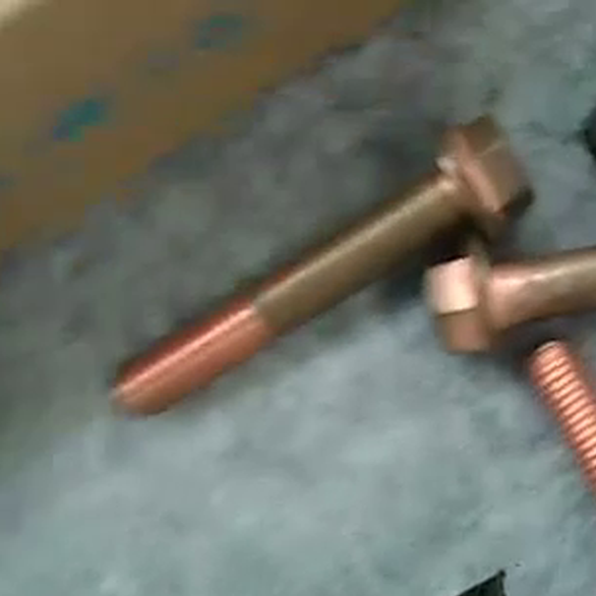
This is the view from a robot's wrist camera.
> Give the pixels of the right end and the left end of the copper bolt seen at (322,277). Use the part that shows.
(514,154) and (121,407)
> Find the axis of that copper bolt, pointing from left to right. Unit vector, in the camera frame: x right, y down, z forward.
[0.79, -0.53, -0.30]
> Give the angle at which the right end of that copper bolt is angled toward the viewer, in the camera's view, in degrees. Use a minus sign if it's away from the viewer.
16
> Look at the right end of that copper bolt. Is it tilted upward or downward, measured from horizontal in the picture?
up
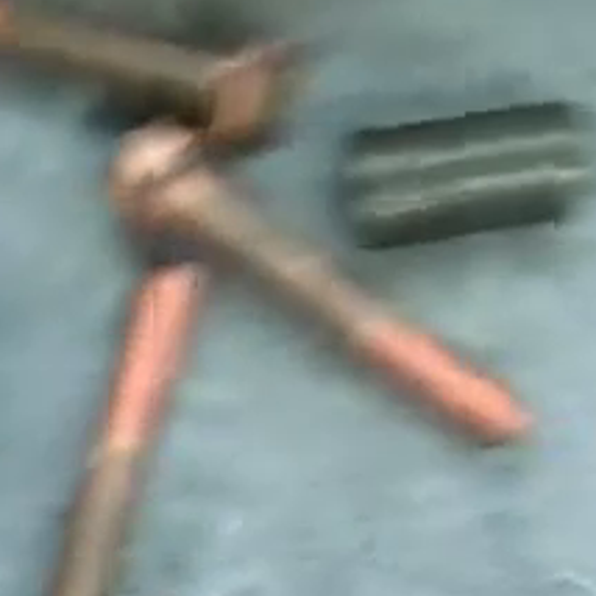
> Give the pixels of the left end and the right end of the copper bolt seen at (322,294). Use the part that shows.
(119,147) and (521,436)
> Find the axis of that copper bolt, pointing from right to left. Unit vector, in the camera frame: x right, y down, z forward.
[-0.82, -0.58, 0.00]
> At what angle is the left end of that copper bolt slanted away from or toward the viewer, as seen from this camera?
1 degree toward
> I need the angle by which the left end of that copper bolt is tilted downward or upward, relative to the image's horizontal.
36 degrees up
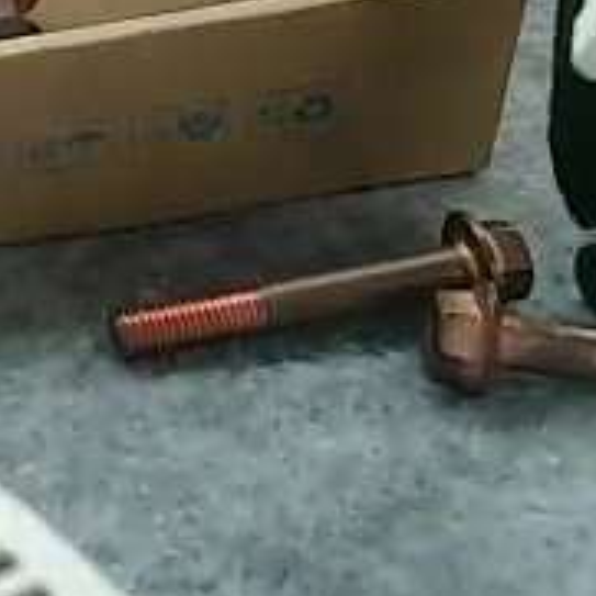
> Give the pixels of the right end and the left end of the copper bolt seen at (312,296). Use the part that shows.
(527,245) and (115,342)
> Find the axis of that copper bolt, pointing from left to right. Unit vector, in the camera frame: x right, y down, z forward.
[0.93, -0.26, 0.24]
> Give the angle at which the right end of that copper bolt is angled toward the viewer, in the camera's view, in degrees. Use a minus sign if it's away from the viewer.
-15
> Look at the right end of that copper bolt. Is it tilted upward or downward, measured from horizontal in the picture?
up
